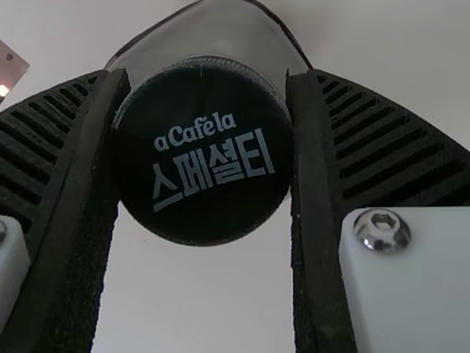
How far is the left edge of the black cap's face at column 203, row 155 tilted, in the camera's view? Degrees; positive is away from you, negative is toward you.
7
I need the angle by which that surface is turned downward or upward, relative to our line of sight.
downward by 22°
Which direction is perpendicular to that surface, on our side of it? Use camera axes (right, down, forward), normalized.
[-0.05, 0.41, -0.91]
